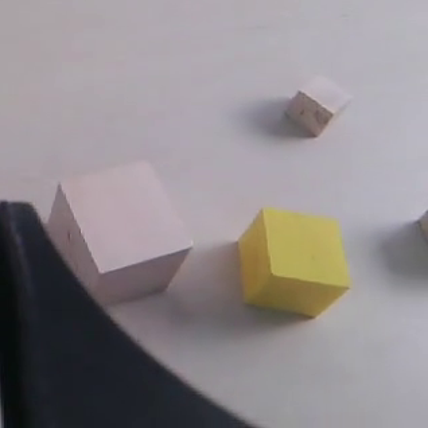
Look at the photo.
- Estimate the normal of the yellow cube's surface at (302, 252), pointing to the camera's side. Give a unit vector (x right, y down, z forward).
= [0.32, -0.50, -0.81]
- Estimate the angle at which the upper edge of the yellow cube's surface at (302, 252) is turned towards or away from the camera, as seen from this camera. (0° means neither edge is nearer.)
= away by 31°
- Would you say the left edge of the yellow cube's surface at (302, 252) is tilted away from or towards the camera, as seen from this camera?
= towards
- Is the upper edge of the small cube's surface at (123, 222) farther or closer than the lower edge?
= farther
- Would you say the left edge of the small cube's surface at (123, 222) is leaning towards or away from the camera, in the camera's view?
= towards
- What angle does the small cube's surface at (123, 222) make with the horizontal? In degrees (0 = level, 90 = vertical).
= 1°
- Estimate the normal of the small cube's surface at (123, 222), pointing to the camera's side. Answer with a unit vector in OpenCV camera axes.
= [0.32, -0.50, -0.81]
